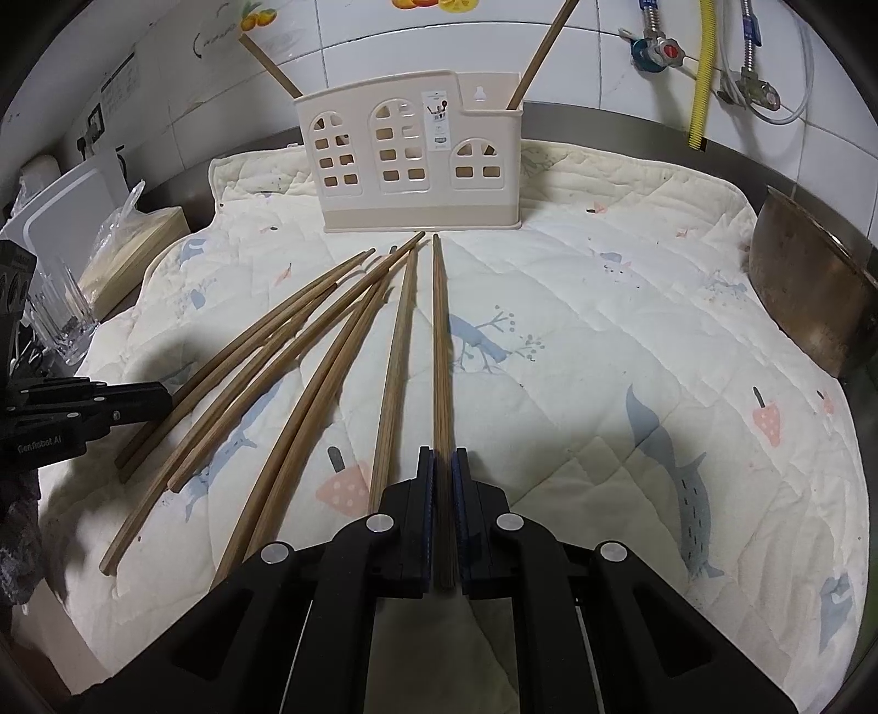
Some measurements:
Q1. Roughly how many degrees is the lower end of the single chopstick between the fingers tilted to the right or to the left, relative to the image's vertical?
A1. Right by 1 degree.

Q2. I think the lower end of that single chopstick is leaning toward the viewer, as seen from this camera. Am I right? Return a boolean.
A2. True

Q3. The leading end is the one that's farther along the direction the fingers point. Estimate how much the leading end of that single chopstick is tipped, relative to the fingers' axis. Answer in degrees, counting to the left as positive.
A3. 0

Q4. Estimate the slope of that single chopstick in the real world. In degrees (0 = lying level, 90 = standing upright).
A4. 0 degrees.

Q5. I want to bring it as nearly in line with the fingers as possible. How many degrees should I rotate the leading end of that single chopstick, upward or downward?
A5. Turn it down by 33 degrees.

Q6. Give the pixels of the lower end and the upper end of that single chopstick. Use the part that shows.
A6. (444, 590) and (439, 235)

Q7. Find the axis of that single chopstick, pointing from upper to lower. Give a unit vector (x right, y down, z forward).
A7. x=0.01, y=0.71, z=-0.71

